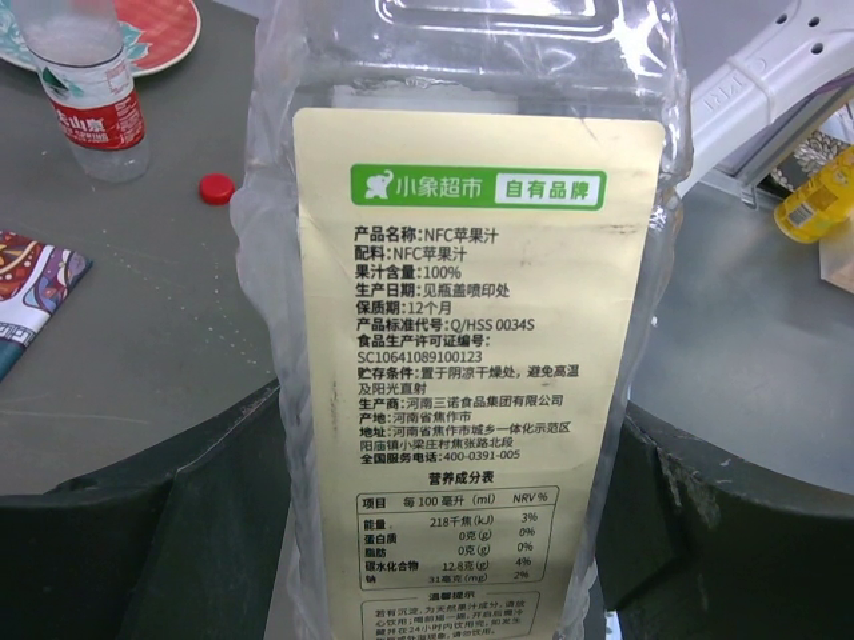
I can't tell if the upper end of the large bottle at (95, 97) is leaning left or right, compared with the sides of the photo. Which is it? Left.
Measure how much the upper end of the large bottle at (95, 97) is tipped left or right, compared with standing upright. 0°.
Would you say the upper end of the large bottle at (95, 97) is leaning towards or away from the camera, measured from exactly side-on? Towards.
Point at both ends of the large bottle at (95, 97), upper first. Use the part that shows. (59, 0) and (124, 181)
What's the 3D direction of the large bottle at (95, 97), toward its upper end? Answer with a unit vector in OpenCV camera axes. [0.22, -0.52, -0.83]
